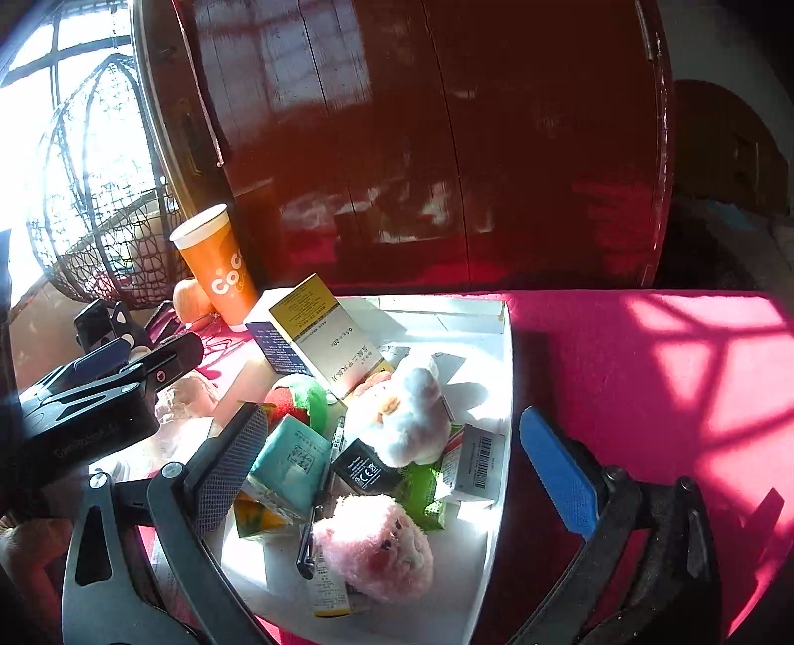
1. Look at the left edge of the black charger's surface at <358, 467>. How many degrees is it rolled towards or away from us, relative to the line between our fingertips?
away by 5°
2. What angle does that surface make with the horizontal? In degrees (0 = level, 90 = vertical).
24°
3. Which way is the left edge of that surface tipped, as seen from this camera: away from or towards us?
away
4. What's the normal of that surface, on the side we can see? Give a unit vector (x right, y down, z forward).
x=-0.08, y=-0.44, z=-0.89
